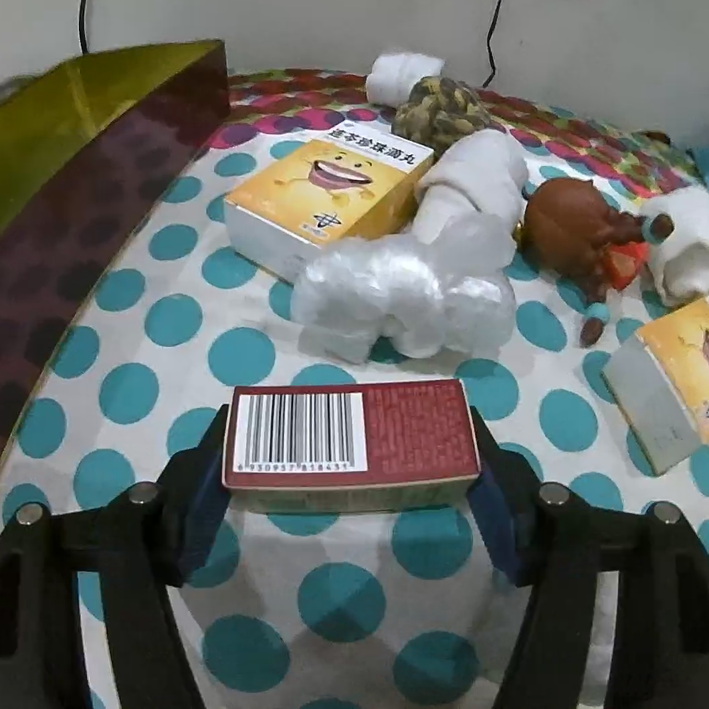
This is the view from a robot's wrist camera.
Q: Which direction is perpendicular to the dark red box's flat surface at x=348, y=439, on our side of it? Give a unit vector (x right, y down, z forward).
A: x=0.00, y=-0.54, z=-0.84
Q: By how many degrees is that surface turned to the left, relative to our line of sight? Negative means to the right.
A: 1
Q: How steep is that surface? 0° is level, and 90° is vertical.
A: 4 degrees
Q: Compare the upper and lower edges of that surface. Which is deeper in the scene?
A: the upper edge
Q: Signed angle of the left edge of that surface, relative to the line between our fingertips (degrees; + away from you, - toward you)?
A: 2
